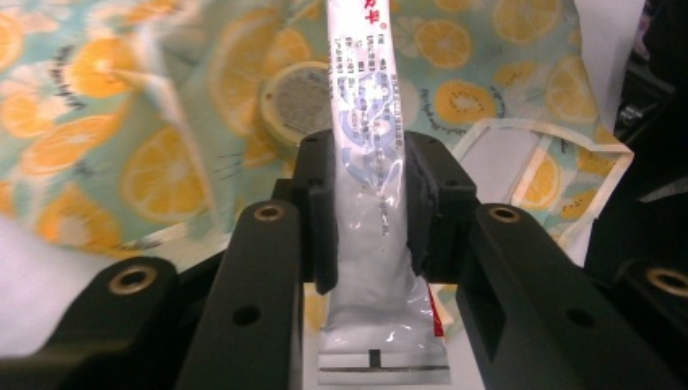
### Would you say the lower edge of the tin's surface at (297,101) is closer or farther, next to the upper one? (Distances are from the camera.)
closer

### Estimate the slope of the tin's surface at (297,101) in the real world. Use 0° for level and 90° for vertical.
1°

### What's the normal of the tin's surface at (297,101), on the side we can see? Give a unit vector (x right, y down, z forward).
(0.17, -0.33, -0.93)

